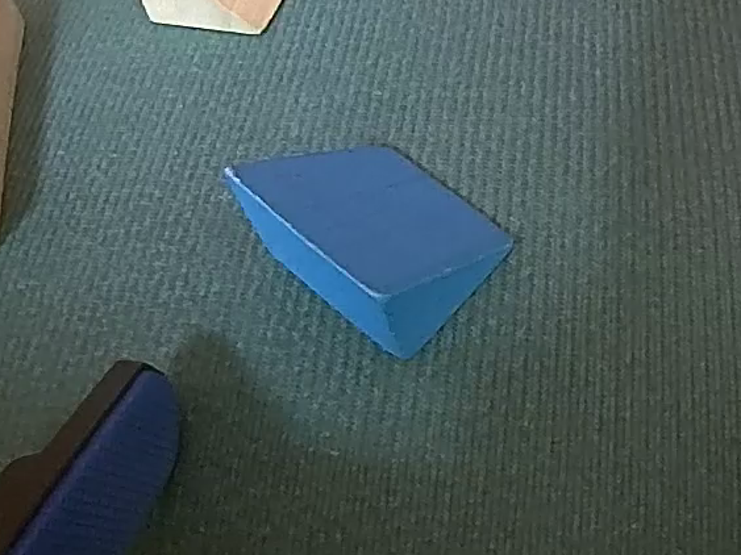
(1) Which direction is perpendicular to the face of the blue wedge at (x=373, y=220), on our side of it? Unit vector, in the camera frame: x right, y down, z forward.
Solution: [0.15, -0.72, -0.67]
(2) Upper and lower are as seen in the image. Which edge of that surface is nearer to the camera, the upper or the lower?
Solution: Lower.
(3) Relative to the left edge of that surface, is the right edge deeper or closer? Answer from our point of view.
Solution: Deeper.
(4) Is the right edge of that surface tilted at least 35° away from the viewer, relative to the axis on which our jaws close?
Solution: No.
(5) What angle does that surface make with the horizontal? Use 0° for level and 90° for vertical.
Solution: 27°.
